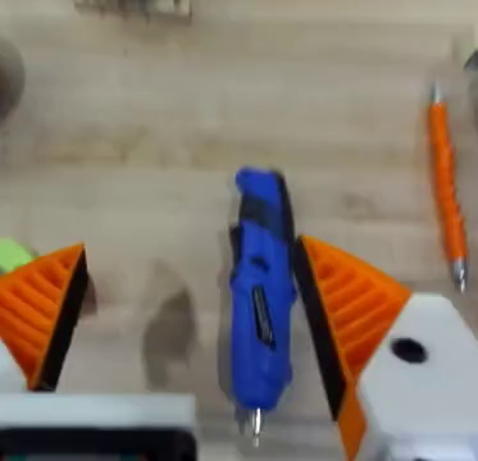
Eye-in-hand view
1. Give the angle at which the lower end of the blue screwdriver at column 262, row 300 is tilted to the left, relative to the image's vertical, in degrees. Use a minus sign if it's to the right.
3
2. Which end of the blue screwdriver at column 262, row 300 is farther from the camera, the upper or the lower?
Upper
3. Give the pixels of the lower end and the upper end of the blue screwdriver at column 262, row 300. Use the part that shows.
column 254, row 444 and column 269, row 168
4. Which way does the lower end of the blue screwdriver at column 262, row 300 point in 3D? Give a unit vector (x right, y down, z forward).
(-0.07, 0.94, -0.33)
